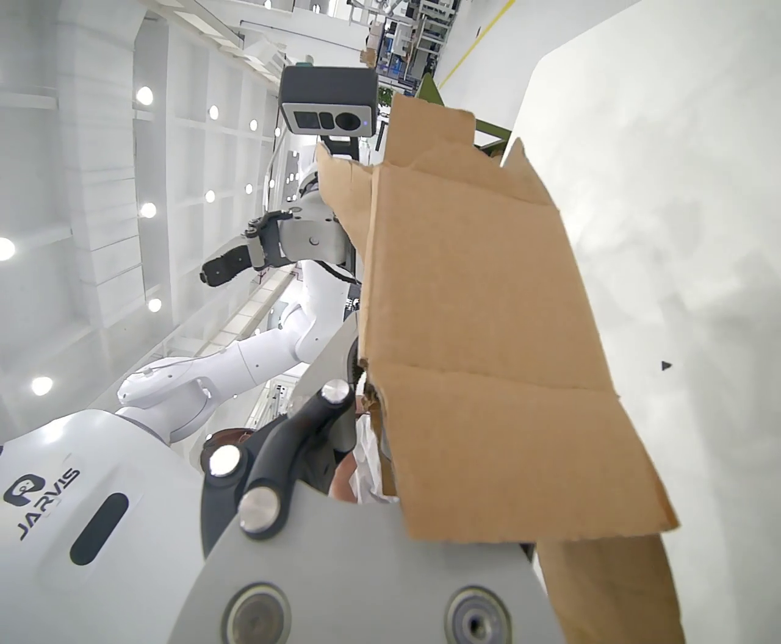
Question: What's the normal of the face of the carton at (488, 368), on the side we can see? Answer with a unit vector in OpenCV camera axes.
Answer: x=0.09, y=-0.48, z=-0.87

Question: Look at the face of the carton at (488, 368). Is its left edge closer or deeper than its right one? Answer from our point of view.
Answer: Closer.

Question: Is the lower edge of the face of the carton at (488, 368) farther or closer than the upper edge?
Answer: Closer.

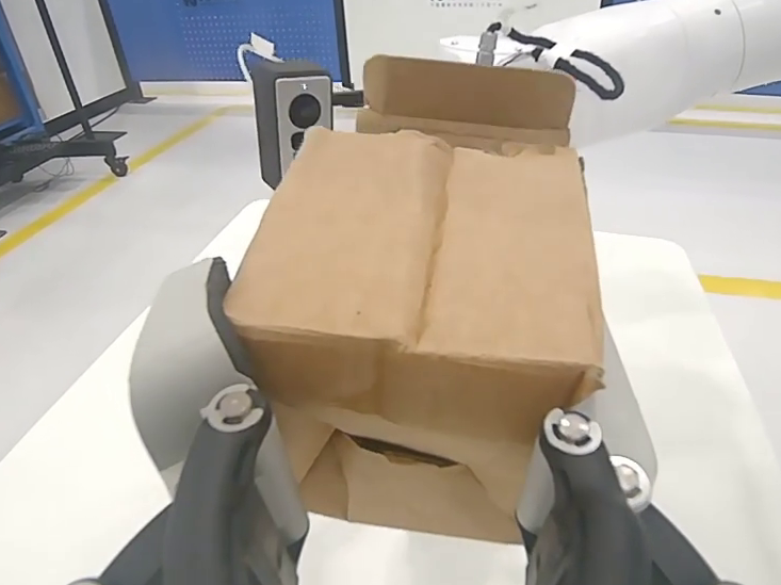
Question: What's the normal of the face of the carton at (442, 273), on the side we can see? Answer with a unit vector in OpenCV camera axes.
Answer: x=-0.02, y=-0.65, z=-0.76

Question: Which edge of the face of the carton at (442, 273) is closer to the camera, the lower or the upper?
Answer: Lower.

